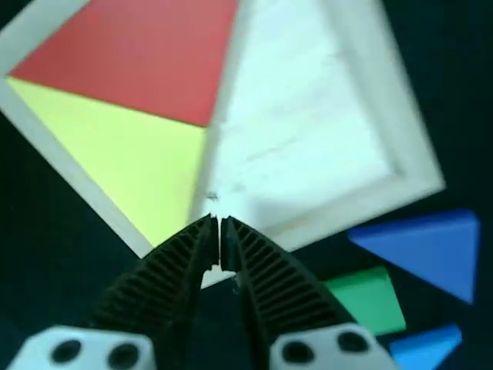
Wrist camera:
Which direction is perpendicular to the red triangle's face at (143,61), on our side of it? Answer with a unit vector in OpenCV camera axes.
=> (0.02, 0.52, -0.86)
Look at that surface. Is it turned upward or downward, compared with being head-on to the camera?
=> downward
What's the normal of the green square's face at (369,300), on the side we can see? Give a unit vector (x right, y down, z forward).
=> (0.01, 0.52, -0.86)
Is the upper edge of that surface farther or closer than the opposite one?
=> closer
